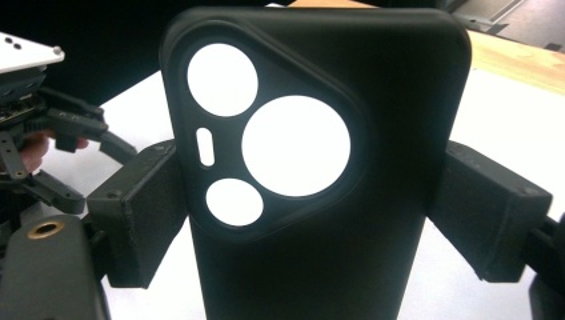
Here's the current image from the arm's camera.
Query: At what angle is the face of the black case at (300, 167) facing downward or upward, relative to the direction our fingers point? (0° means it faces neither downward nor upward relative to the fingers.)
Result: 3° down
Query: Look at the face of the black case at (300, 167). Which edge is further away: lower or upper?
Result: lower
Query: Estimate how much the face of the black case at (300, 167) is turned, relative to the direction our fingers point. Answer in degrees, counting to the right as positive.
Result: -3
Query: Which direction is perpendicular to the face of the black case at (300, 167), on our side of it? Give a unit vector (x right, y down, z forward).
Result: (-0.05, 0.36, -0.93)
